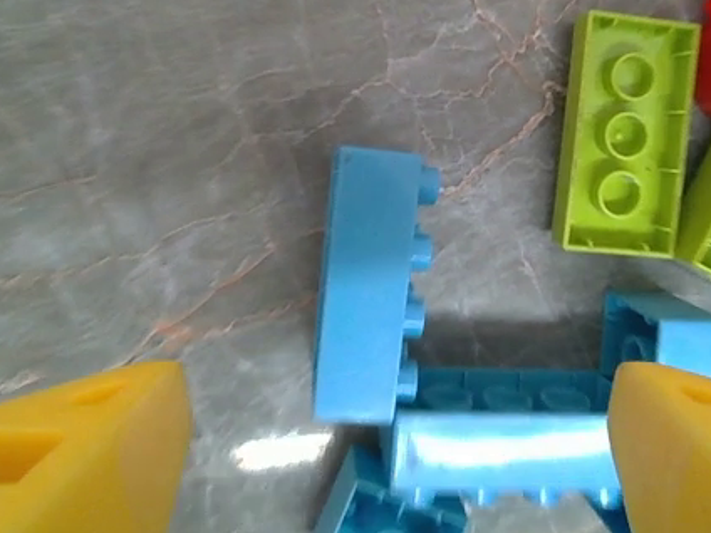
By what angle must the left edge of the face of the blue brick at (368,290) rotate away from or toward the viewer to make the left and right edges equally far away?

turn it 4° away from the viewer

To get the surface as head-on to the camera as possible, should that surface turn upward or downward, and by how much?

turn it 14° up

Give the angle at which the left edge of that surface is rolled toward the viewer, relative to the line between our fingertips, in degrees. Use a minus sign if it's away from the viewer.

7

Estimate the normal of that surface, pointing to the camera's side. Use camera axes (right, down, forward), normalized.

x=0.05, y=0.20, z=-0.98

